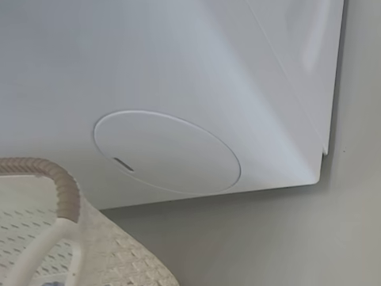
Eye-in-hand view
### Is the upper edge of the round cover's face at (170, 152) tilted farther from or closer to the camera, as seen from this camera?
Closer

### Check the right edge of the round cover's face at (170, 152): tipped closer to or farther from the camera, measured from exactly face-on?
Closer

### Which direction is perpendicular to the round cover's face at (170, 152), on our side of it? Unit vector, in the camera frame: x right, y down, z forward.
x=-0.25, y=0.77, z=-0.59

